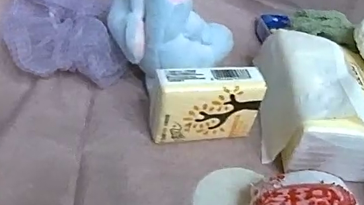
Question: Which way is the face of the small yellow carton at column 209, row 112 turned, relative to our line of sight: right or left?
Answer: right

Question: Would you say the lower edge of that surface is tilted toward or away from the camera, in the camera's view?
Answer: away

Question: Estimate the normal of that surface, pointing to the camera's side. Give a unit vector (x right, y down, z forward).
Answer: [0.22, 0.63, -0.74]

